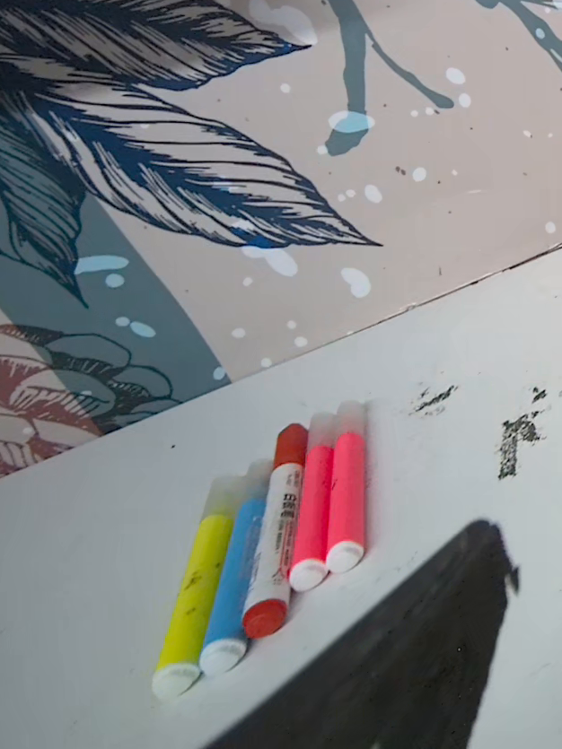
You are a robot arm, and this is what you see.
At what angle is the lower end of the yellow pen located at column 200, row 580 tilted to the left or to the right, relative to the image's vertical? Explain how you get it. Ends: lower column 167, row 699; upper column 229, row 477
Result: 16° left
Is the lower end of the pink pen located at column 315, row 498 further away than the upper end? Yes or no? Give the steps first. Ends: lower column 305, row 591; upper column 324, row 413
Axis, upper to lower (right, down, forward): (-0.06, 0.48, -0.88)
Result: no
